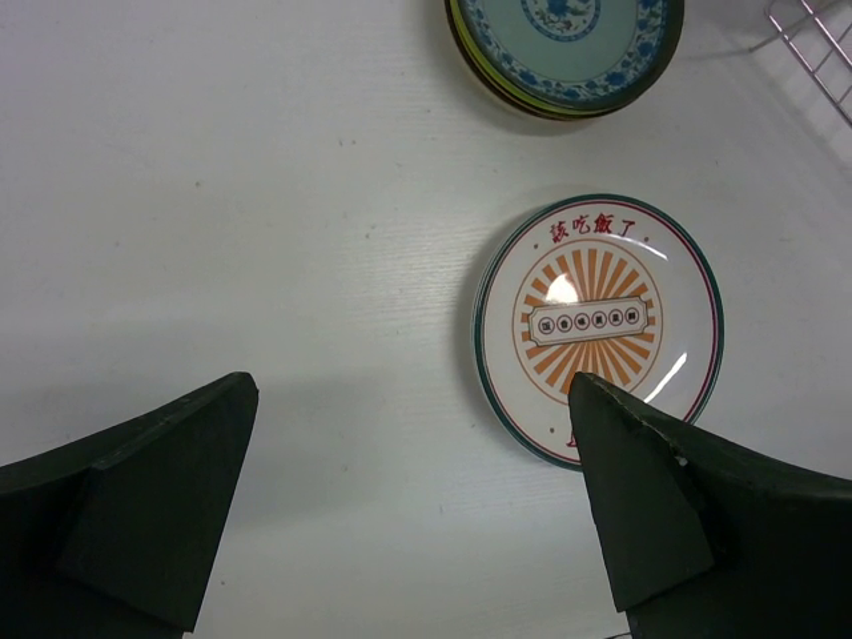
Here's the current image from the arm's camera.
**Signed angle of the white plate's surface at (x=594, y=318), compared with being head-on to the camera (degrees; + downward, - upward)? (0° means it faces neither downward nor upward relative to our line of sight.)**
1

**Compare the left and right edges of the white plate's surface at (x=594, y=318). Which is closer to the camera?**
Left.

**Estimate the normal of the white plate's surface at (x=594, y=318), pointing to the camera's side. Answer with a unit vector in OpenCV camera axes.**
x=0.20, y=0.02, z=-0.98

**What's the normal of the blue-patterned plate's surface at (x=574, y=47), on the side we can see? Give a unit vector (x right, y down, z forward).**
x=0.19, y=-0.06, z=-0.98

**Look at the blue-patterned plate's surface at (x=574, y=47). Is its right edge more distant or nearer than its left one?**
More distant.

